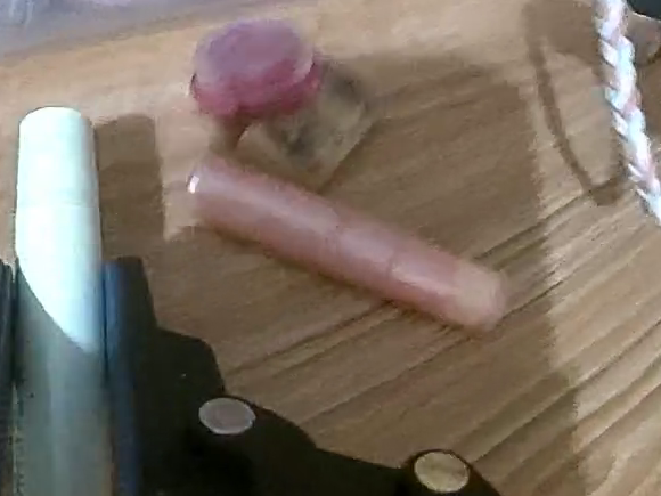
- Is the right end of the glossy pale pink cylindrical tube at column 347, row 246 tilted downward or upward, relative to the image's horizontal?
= down
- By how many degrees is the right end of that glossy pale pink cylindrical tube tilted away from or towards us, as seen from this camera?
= away by 9 deg
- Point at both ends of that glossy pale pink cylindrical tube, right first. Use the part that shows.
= column 504, row 312 and column 188, row 179
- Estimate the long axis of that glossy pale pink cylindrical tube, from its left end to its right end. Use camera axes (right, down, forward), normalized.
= x=0.91, y=0.39, z=0.13
